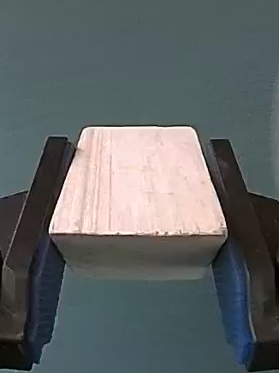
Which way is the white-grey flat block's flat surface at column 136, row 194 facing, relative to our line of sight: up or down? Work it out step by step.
Normal (right, down, forward): (-0.02, -0.77, -0.63)
Result: Up.
